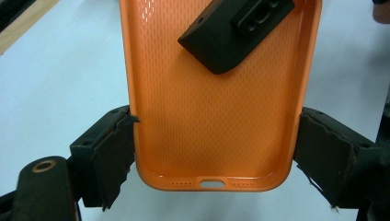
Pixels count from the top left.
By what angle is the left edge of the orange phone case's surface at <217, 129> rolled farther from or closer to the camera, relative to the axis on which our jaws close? 1° farther from the camera.
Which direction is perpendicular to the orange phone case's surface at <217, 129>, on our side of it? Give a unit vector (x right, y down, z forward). [-0.01, 0.07, -1.00]
